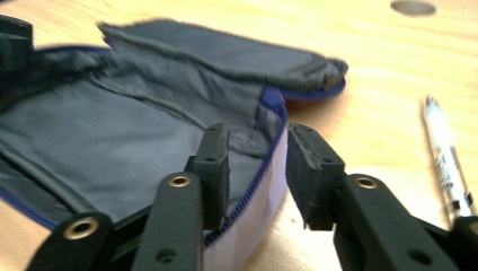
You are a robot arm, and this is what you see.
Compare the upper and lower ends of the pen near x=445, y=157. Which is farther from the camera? upper
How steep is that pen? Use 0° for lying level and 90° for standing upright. 1 degree
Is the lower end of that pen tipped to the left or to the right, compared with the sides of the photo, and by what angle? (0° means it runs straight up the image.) 16 degrees right
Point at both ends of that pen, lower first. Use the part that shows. x=464, y=224 and x=428, y=96
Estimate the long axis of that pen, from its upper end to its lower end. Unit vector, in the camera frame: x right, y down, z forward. [-0.31, 0.72, -0.62]
